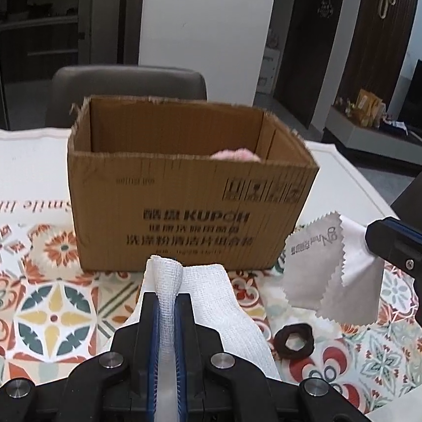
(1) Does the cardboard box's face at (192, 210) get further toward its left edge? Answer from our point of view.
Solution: no
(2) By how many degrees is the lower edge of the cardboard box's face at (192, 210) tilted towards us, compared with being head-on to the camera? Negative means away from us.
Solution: -41
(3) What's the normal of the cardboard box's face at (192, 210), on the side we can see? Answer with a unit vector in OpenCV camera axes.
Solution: (0.18, 0.65, -0.74)
